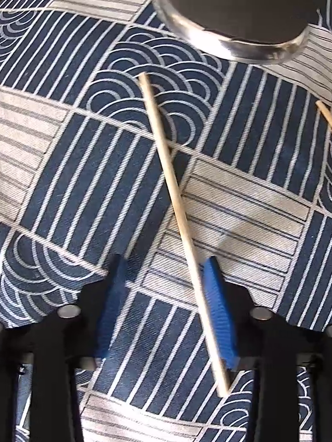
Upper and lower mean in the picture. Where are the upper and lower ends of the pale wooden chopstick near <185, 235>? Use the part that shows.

<142, 73> and <224, 397>

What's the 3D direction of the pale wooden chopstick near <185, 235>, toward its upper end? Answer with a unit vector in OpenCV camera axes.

(-0.24, -0.97, 0.03)

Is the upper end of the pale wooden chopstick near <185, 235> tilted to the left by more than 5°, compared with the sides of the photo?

yes

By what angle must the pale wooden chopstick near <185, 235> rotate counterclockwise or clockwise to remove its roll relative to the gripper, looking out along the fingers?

turn it 15° clockwise

